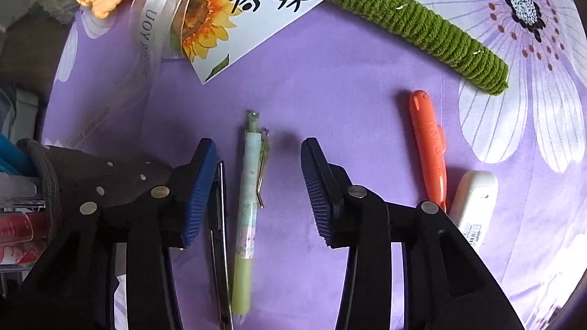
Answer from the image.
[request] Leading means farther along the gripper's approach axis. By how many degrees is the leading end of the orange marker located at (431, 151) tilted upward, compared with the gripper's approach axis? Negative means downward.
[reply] 56
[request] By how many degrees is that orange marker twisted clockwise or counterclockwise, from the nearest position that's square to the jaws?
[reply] CCW by 10°
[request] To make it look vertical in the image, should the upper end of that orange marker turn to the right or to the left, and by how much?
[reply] Turn it right by 10°
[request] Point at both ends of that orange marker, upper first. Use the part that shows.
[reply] (417, 90) and (438, 213)
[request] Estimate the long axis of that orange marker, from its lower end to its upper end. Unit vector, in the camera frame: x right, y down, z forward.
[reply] [-0.16, -0.99, -0.03]
